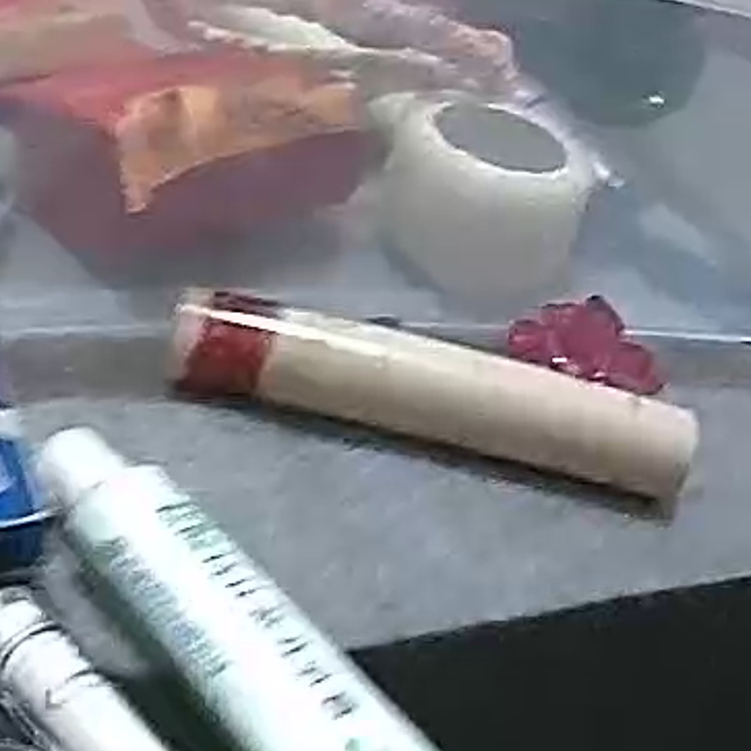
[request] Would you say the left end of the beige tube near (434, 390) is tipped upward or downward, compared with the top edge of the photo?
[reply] Upward
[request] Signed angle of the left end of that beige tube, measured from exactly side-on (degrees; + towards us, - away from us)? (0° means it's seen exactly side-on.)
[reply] 6
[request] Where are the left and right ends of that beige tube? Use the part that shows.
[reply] (171, 327) and (693, 463)
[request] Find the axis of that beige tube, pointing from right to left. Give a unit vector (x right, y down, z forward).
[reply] x=-0.97, y=-0.24, z=-0.06
